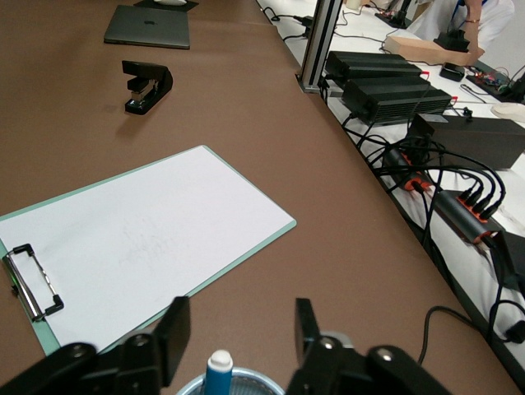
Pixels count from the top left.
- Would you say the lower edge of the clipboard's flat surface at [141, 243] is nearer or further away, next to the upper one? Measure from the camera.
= Nearer.
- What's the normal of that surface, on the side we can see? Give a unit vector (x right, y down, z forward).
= [0.16, -0.73, -0.66]
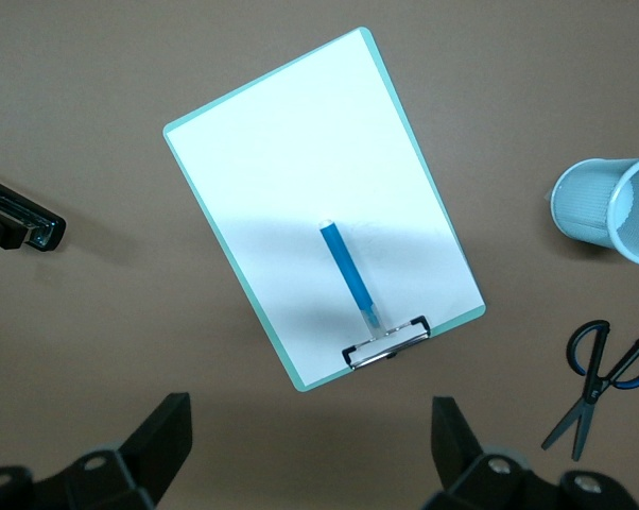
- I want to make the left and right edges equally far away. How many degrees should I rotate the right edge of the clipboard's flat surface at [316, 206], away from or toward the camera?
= Turn it away from the camera by 5 degrees.
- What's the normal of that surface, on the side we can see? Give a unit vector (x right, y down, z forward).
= [-0.08, 0.17, -0.98]
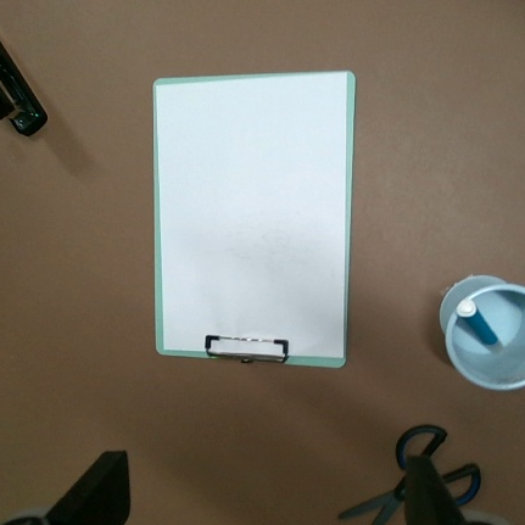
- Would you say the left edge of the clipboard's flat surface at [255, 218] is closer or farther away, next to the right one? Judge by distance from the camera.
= Farther away.
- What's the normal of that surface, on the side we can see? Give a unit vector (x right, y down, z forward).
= [-0.27, 0.03, -0.96]
